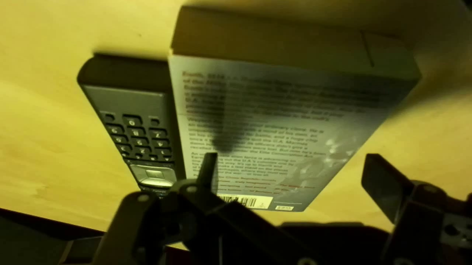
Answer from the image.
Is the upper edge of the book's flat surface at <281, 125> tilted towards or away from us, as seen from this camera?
towards
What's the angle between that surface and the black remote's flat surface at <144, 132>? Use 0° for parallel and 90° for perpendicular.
3°
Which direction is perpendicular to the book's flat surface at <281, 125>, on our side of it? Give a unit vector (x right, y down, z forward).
(-0.04, 0.82, -0.57)
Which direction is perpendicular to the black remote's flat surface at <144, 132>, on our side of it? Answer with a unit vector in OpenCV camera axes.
(-0.08, 0.79, -0.60)
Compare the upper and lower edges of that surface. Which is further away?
lower
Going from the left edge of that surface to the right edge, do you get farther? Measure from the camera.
nope
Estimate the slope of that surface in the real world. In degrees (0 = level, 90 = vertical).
2°
